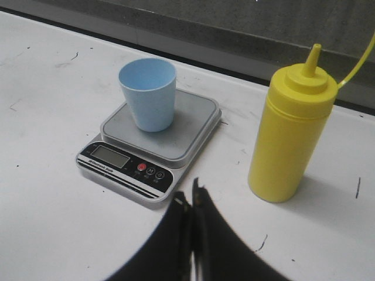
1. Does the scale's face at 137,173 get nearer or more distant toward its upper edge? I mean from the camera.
More distant
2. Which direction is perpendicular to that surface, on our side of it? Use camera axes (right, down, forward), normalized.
x=-0.03, y=-0.60, z=-0.80
